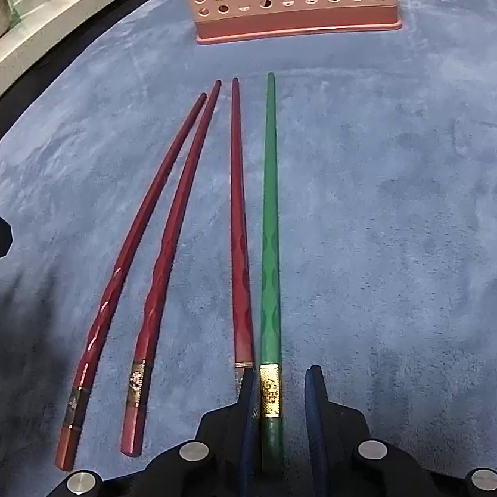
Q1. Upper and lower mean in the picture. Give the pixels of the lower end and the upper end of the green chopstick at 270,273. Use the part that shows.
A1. 271,475 and 271,72

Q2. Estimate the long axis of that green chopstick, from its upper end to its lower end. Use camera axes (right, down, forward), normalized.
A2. [-0.03, 0.82, -0.56]

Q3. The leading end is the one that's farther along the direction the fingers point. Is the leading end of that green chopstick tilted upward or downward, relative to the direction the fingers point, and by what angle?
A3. 47° up

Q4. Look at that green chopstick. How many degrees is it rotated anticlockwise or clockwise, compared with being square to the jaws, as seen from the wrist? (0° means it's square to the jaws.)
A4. 2° anticlockwise

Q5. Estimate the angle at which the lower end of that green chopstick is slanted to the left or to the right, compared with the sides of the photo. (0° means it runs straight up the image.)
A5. 0°

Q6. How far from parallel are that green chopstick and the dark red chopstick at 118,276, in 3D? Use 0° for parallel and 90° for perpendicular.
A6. 11°

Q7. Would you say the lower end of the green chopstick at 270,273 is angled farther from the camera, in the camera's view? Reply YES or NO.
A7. NO

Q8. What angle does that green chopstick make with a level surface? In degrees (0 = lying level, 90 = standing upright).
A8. 1°

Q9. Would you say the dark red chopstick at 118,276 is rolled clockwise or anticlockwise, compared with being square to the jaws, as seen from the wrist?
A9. Clockwise

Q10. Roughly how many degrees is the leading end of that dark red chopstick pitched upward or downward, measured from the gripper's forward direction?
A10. 50° up

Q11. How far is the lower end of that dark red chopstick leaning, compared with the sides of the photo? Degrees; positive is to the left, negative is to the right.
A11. 21

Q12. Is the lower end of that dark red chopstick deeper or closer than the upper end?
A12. Closer

